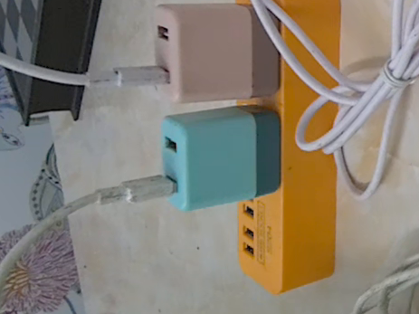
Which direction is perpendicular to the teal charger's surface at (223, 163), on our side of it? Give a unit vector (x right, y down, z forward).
(0.37, 0.25, -0.90)
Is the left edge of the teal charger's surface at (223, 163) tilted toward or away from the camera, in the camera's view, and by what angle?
Toward by 23°.
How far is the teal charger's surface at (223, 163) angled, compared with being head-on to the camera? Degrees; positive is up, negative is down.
-16
